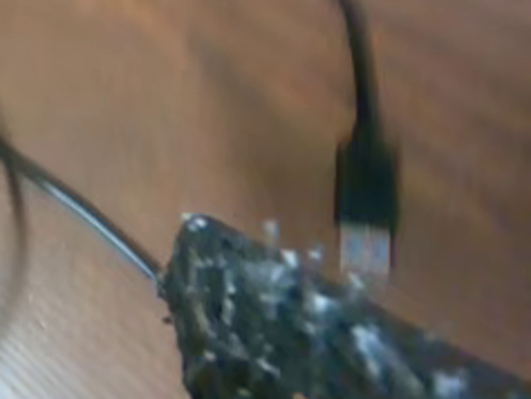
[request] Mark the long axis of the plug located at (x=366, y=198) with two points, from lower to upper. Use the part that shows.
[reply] (x=365, y=276) and (x=367, y=122)
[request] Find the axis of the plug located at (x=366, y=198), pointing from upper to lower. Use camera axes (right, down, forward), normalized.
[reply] [-0.09, 0.98, -0.18]
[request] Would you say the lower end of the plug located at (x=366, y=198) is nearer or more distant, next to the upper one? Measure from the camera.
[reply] nearer
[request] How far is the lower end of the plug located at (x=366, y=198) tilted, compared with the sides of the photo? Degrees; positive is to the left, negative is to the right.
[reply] 1
